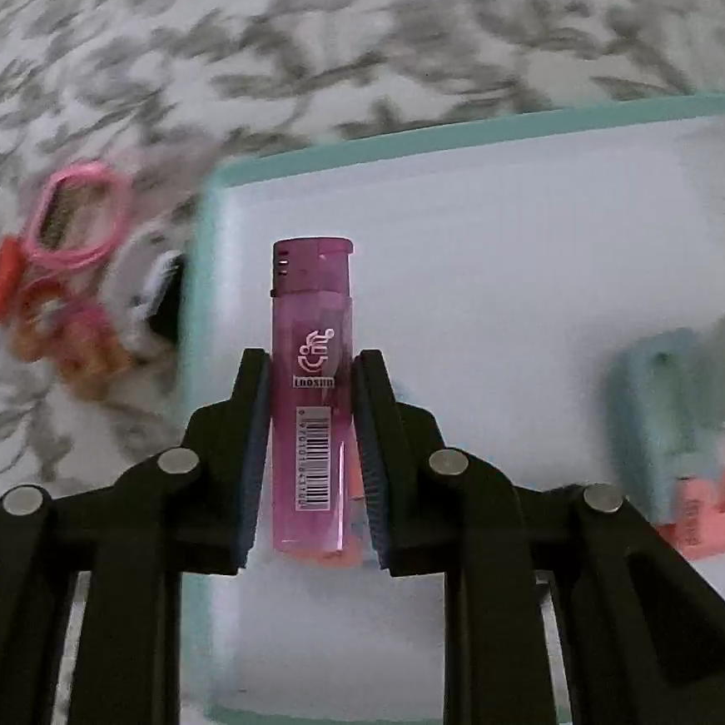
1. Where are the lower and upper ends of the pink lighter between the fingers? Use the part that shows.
(312,557) and (315,237)
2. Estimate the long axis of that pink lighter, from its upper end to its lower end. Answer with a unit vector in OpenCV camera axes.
[-0.01, 0.99, 0.11]
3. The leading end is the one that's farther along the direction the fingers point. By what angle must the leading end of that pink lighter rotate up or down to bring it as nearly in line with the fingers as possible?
Turn it 67° down
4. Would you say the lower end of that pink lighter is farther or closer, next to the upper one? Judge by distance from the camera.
Farther
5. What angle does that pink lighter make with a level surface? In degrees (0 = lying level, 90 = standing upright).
18°
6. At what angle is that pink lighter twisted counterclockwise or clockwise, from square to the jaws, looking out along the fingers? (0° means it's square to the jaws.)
0°
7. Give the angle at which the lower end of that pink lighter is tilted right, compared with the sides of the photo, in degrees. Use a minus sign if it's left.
-1
